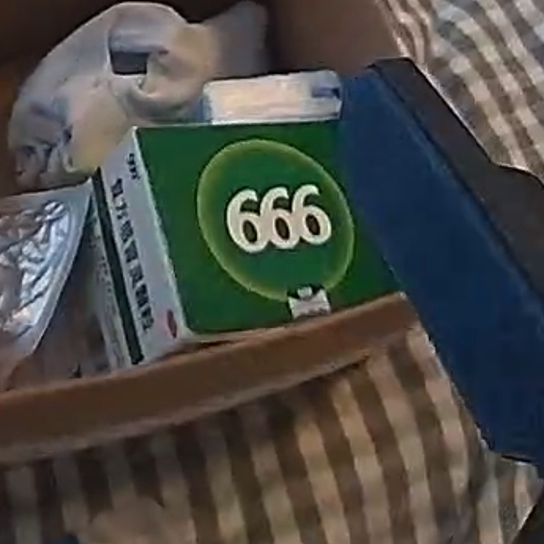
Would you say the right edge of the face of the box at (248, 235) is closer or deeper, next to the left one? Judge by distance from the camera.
Deeper.

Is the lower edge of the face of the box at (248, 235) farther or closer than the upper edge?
Closer.

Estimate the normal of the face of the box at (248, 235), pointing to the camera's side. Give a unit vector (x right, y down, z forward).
(0.51, -0.38, -0.77)

